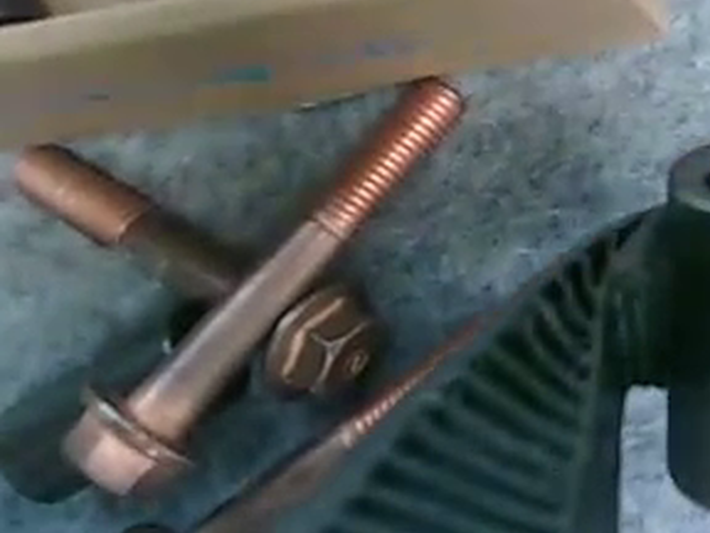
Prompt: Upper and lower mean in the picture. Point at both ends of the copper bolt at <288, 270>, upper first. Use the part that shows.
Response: <449, 85> and <100, 487>

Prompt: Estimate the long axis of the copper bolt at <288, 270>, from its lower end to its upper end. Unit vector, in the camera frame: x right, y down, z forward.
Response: x=0.61, y=-0.79, z=0.09

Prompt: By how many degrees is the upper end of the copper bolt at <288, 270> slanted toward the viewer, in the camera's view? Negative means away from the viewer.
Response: -4

